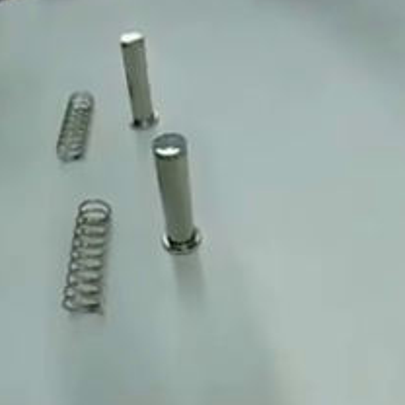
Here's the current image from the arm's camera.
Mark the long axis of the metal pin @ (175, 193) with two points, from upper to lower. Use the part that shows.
(167, 133) and (183, 254)
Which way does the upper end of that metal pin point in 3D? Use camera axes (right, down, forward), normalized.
x=-0.04, y=-0.66, z=-0.75
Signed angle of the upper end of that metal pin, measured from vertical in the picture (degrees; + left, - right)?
8
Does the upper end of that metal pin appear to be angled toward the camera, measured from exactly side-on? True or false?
true
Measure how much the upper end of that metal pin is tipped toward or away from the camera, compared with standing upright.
toward the camera by 1 deg
